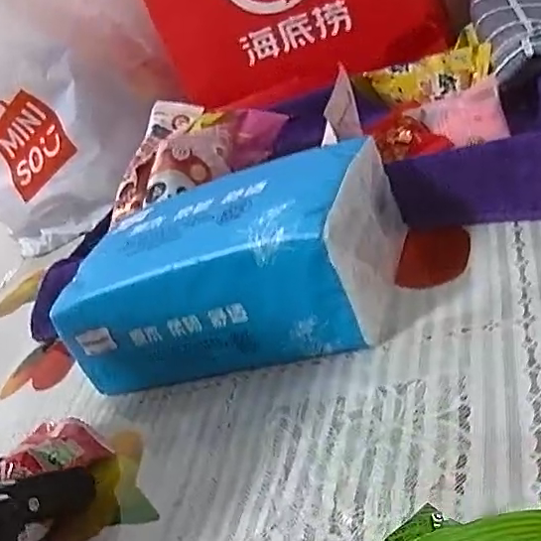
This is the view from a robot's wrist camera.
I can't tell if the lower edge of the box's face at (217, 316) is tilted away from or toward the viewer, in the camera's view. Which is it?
away
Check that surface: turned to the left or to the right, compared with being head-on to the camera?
left
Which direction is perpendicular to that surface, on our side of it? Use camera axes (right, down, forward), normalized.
(-0.34, 0.50, -0.79)
